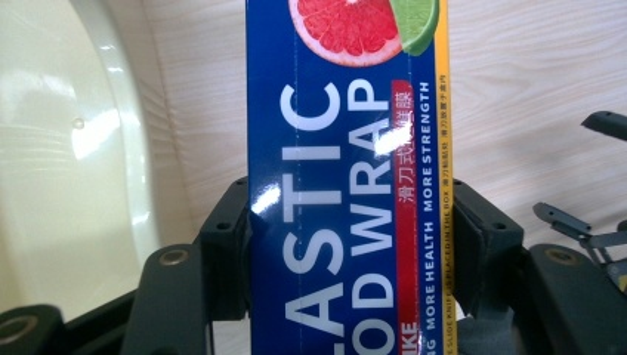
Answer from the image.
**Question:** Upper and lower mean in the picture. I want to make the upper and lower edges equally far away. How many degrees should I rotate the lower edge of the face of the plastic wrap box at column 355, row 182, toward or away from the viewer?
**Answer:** turn it away from the viewer by 1°

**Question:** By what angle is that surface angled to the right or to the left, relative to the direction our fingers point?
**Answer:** right by 1°

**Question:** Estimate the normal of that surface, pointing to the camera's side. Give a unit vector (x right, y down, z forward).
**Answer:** [0.02, -0.03, -1.00]

